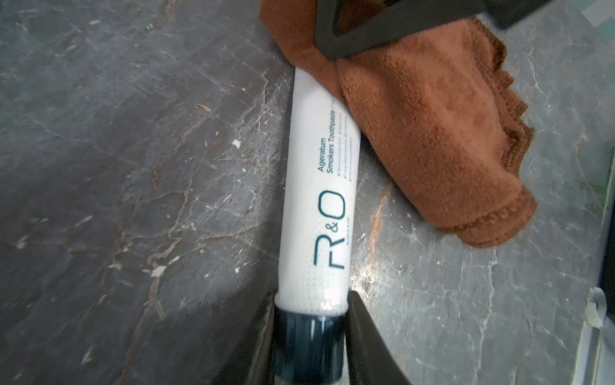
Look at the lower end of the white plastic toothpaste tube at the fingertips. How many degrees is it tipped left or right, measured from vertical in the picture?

2° left

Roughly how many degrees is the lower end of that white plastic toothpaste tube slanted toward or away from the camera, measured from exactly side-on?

24° toward the camera

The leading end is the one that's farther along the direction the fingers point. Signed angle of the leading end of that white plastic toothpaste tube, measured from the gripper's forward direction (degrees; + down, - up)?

-40

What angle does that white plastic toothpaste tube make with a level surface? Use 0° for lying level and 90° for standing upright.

5°

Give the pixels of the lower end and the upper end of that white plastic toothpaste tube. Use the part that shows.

(x=311, y=383) and (x=324, y=69)

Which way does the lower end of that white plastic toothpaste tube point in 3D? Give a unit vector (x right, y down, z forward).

[-0.06, 0.93, -0.37]

